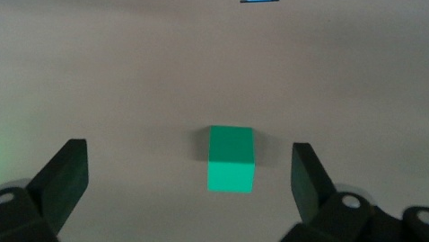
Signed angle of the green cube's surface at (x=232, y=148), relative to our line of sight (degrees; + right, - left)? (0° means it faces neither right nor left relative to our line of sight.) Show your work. Normal (right, down, forward): (0.00, -0.69, -0.73)
Result: 2
